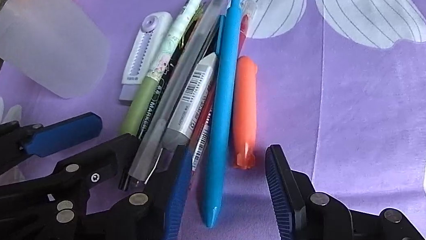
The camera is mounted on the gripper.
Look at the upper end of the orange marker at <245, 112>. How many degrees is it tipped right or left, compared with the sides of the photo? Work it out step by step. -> Ends: upper <246, 56>; lower <243, 168>
Result: 1 degree right
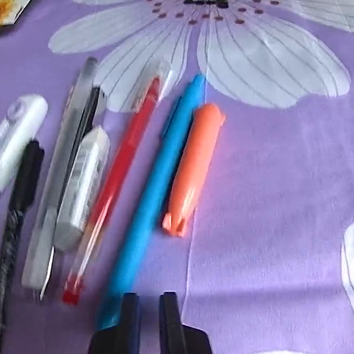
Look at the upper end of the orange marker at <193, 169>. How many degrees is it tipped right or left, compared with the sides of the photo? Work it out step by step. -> Ends: upper <214, 104>; lower <171, 235>
Result: 18 degrees right
